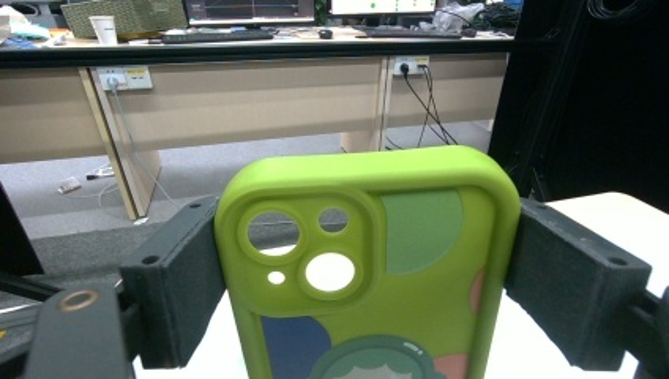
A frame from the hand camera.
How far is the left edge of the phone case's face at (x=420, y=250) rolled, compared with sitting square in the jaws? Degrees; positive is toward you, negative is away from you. 3
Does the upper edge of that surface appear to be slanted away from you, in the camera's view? No
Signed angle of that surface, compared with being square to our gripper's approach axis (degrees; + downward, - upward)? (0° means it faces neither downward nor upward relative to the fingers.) 1
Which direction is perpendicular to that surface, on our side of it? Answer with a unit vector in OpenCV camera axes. (0.06, 0.32, -0.95)
